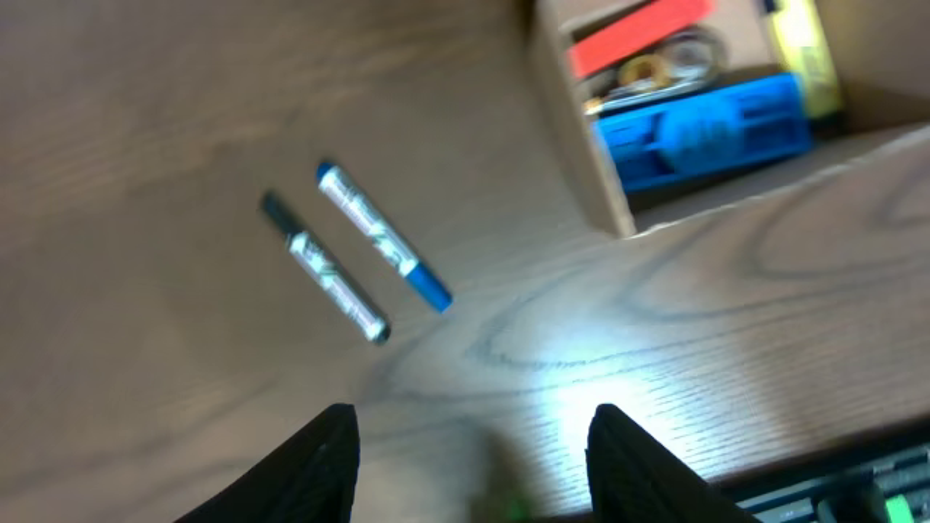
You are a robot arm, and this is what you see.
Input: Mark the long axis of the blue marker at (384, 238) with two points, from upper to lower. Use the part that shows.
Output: (317, 166) and (448, 307)
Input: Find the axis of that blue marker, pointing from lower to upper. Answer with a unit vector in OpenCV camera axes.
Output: [-0.68, -0.73, -0.04]
